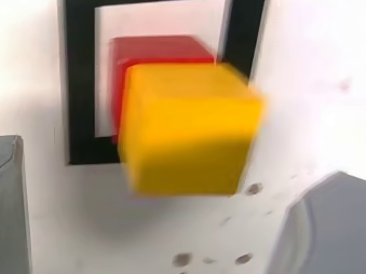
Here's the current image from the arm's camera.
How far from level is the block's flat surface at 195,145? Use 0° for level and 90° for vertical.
2 degrees
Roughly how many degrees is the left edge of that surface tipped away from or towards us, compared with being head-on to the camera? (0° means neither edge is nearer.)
Towards us by 17 degrees
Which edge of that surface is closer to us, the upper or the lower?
The upper edge
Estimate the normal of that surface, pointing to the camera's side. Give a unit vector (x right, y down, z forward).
(0.25, 0.41, -0.88)
